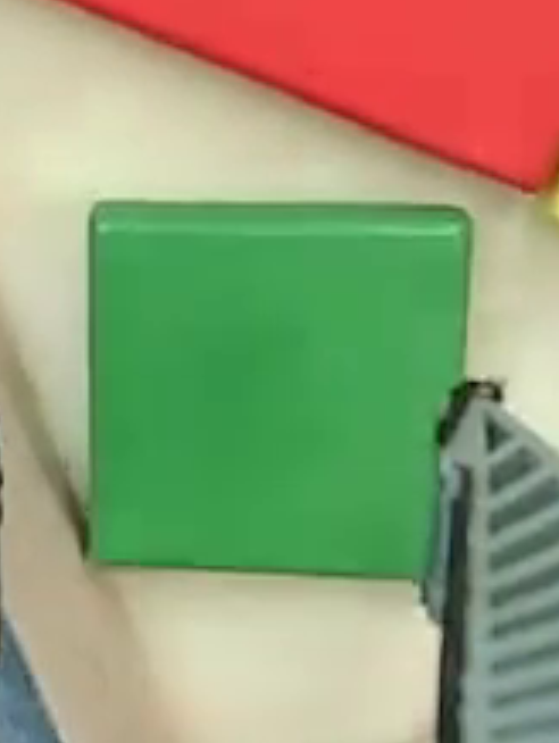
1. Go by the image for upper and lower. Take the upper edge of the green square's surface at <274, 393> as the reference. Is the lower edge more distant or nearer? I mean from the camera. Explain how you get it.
Normal (right, down, forward): [-0.02, 0.28, -0.96]
Result: More distant.
